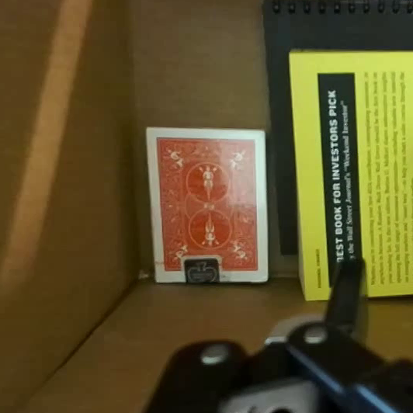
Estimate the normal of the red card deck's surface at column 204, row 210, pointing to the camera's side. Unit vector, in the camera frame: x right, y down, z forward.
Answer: [-0.21, 0.18, -0.96]
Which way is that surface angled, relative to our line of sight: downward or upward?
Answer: Down
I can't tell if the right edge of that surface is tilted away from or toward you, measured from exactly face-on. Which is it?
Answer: Toward
